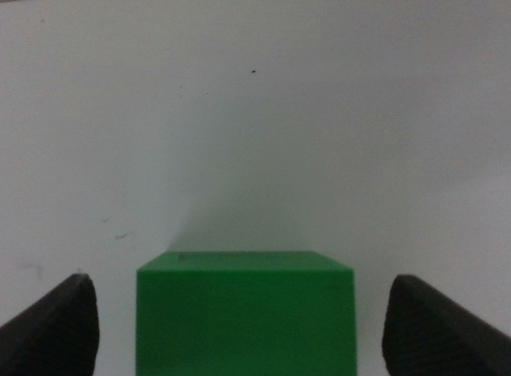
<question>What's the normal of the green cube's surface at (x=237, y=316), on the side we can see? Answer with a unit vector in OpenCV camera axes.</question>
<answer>[0.10, -0.10, -0.99]</answer>
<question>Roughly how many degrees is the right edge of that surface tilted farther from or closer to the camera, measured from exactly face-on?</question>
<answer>Farther by 3 degrees</answer>
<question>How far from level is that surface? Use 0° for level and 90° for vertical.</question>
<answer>1 degree</answer>
